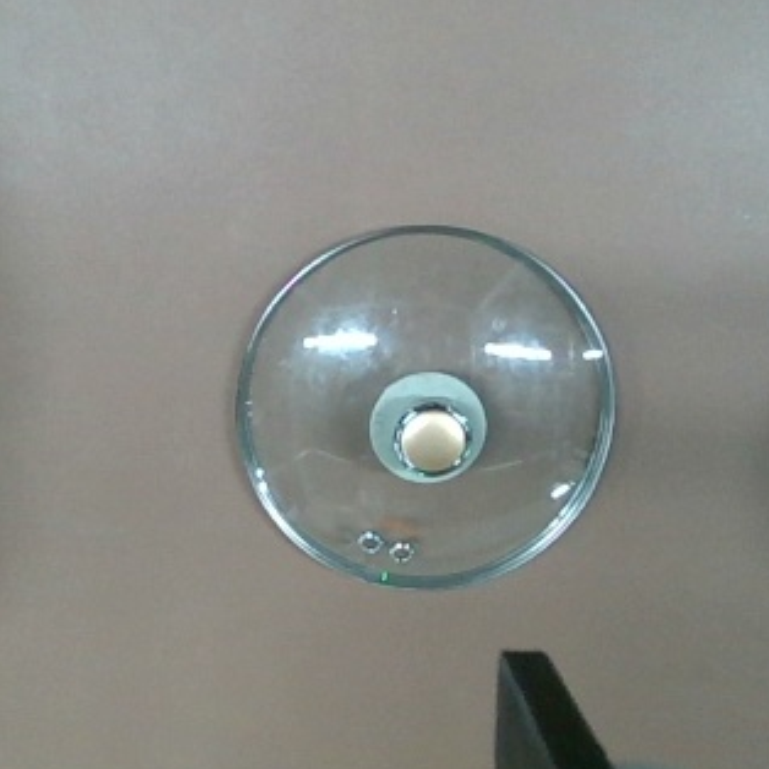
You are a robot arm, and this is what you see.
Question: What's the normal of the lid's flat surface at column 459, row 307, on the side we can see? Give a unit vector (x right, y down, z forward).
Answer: (0.06, 0.21, -0.98)

